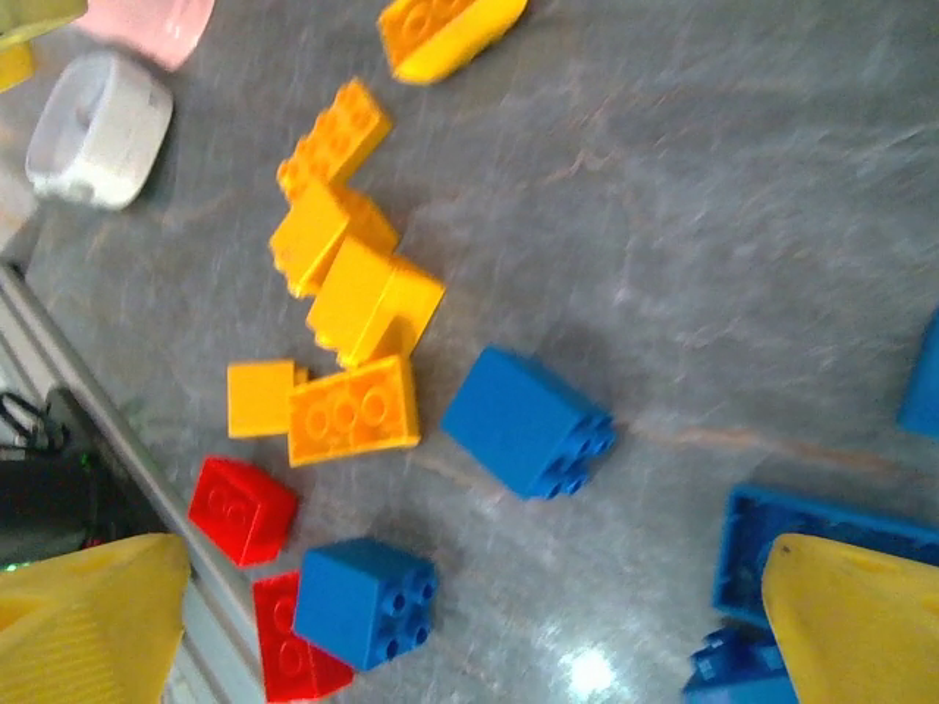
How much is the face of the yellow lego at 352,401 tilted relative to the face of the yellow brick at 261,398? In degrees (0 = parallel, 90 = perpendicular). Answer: 40 degrees.
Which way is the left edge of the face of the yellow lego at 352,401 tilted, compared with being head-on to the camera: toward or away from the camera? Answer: Away.
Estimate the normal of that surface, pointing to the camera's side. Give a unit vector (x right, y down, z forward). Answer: x=-0.54, y=-0.08, z=-0.84
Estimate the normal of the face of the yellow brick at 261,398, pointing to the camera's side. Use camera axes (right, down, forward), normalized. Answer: x=0.12, y=-0.21, z=-0.97
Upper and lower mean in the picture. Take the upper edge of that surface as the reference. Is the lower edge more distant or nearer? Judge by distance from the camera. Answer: Nearer.
